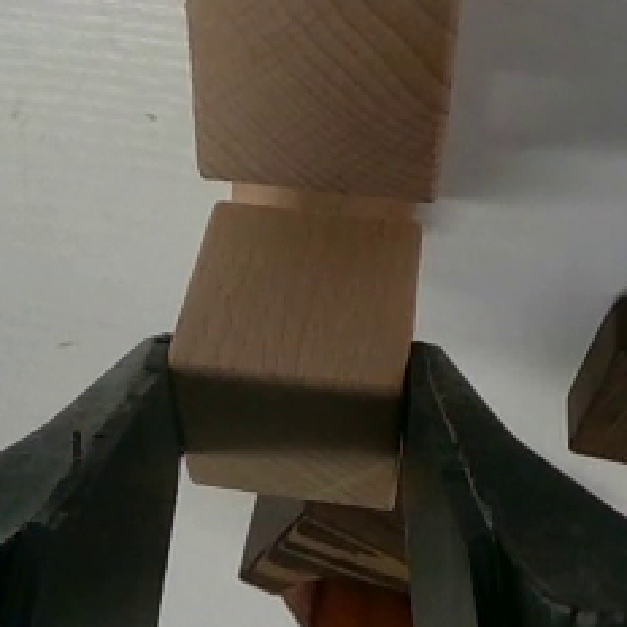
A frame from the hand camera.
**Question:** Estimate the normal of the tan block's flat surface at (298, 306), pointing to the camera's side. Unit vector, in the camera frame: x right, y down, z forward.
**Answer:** (0.00, -0.64, -0.77)

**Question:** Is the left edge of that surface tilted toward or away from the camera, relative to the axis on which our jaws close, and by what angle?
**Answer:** Toward the camera by 1°.

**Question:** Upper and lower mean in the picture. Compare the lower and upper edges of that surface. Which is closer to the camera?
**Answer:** The lower edge.

